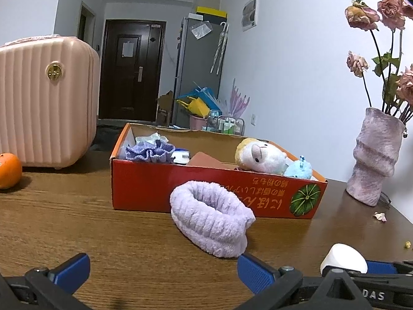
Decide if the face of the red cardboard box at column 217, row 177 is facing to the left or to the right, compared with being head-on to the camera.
to the right
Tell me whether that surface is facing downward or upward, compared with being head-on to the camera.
downward
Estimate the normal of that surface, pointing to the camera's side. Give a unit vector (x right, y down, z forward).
x=0.21, y=0.38, z=-0.90
